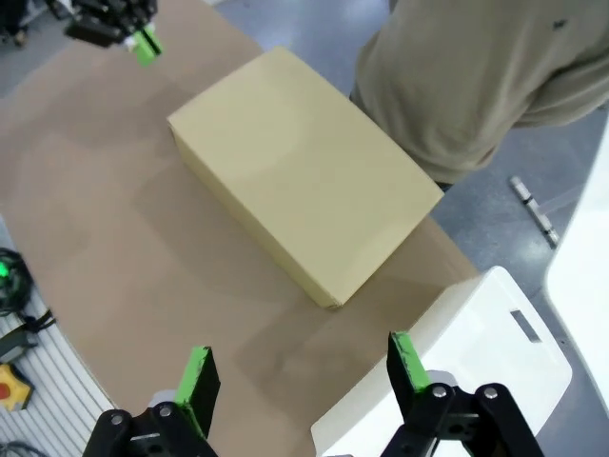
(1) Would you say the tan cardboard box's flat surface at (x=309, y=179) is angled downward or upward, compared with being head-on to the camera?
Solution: Up
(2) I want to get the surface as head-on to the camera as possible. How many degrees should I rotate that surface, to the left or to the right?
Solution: Turn it 8° left
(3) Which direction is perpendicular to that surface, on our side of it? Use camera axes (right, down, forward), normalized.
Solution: (0.11, -0.25, -0.96)
